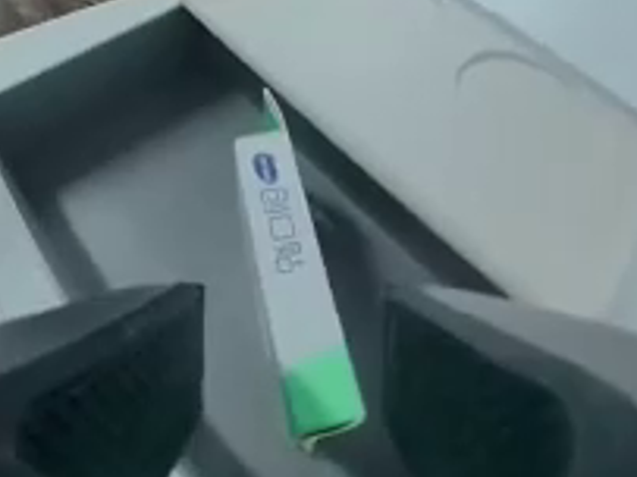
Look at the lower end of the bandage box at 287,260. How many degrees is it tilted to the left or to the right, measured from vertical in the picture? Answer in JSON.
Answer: {"direction": "right", "degrees": 14}
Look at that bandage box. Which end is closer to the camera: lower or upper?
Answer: The lower end.
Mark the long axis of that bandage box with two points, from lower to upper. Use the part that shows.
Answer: 335,441 and 247,93
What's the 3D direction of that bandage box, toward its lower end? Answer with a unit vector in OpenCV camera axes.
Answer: [0.27, 0.90, -0.34]
